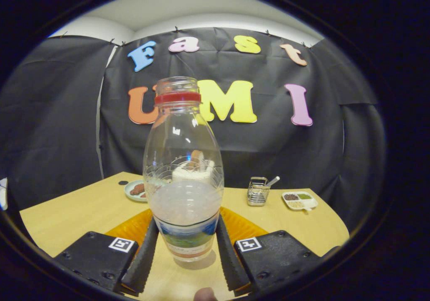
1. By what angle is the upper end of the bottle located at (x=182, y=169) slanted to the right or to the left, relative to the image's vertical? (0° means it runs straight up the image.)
2° to the left
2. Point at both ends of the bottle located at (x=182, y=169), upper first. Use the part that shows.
(x=179, y=76) and (x=186, y=261)
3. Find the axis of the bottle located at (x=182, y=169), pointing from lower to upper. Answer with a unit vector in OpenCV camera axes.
(-0.02, -1.00, -0.01)
